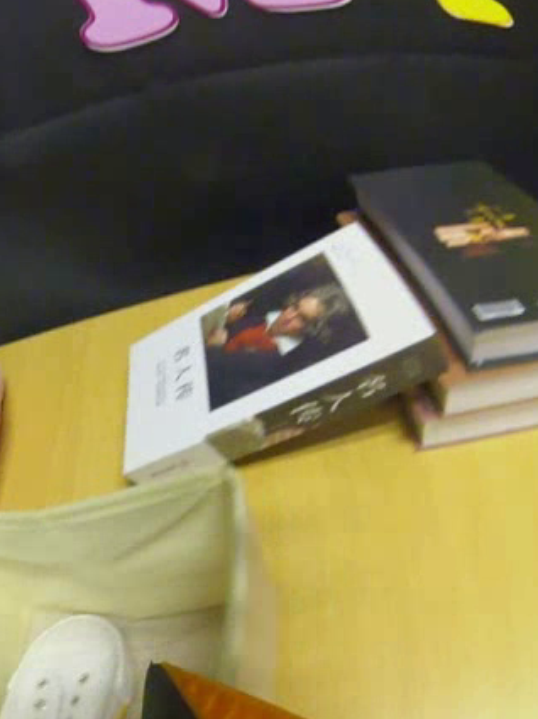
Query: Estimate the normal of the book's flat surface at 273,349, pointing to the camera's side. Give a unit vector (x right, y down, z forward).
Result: x=-0.50, y=-0.61, z=-0.62
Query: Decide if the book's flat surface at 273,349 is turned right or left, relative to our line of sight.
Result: left
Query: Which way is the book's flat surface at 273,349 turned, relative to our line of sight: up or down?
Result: up
